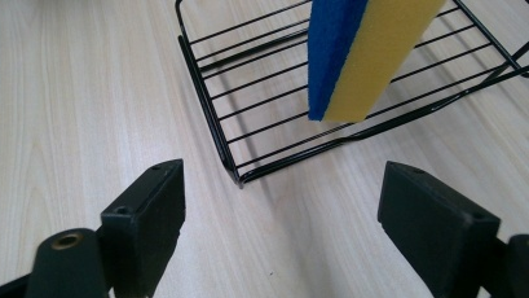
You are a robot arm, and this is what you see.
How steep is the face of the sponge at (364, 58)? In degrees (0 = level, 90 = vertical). 86°
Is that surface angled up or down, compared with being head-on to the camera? down
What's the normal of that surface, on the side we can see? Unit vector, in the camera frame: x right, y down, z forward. x=-0.05, y=0.90, z=-0.43
